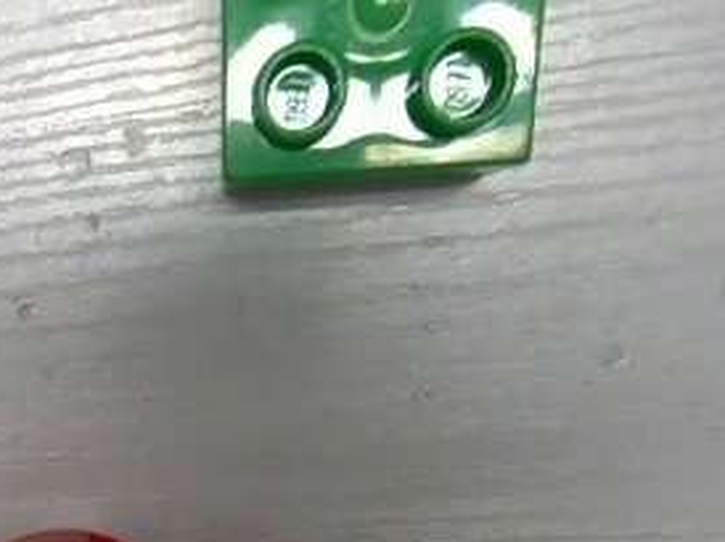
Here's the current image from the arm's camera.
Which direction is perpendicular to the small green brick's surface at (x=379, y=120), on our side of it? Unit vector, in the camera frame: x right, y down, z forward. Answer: [0.15, 0.20, -0.97]
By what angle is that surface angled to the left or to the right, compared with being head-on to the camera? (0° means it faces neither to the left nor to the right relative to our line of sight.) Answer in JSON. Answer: {"direction": "right", "degrees": 9}
